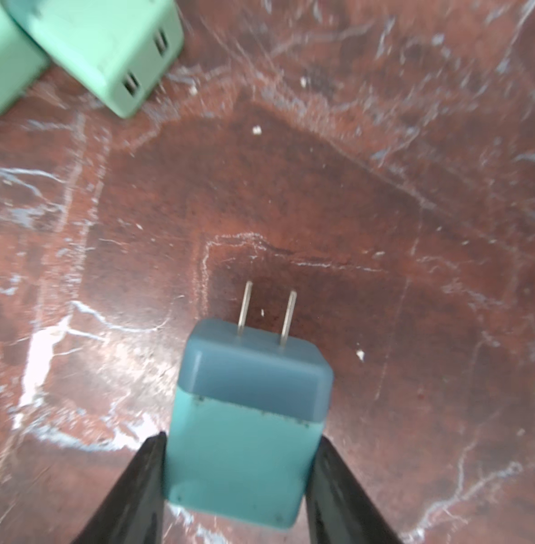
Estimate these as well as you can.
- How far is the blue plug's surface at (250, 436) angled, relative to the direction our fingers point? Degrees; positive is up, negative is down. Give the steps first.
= Normal (right, down, forward): [0.09, 0.09, -0.99]
Fingers: [-0.09, -0.44, 0.89]
Result: 21
